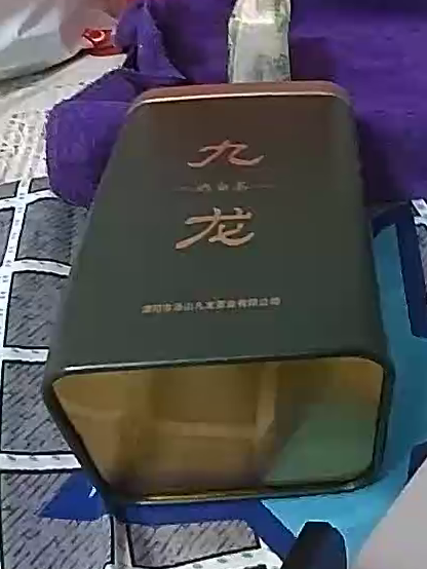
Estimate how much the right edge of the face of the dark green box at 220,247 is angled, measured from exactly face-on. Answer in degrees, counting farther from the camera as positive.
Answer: -8
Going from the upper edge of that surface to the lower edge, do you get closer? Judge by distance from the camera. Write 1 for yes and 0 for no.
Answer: 1
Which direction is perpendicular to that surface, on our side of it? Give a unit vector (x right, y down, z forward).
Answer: x=-0.11, y=-0.70, z=-0.70
